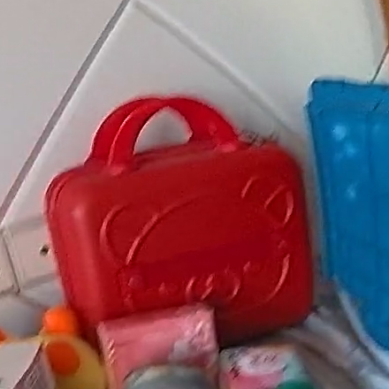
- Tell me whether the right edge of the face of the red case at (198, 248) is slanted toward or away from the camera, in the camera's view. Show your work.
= Normal (right, down, forward): [0.38, 0.12, -0.92]
Result: Away from the camera.
